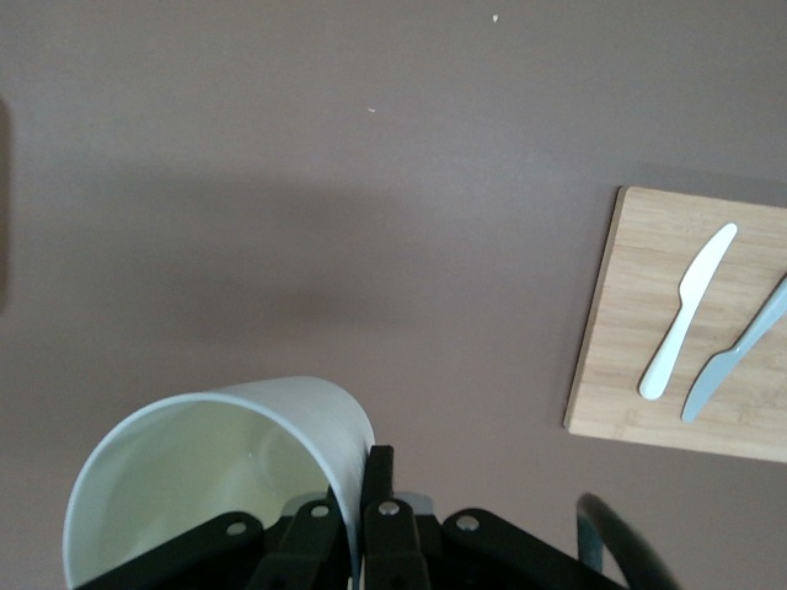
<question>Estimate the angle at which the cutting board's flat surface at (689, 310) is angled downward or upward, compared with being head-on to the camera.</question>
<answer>16° down</answer>
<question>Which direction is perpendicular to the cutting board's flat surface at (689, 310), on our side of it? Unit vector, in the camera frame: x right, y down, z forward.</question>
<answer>(-0.02, 0.22, -0.98)</answer>
